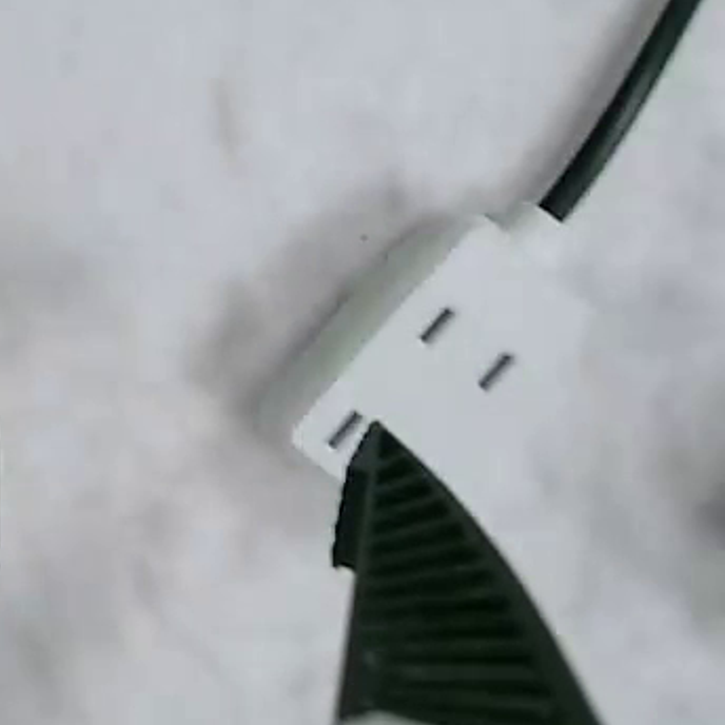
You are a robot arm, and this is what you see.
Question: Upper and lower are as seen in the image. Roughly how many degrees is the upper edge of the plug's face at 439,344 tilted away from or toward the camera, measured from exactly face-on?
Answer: Toward the camera by 17 degrees.

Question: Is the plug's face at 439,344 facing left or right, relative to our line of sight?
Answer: Right.

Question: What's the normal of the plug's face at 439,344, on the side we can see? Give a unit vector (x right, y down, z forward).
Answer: (0.24, 0.30, -0.92)

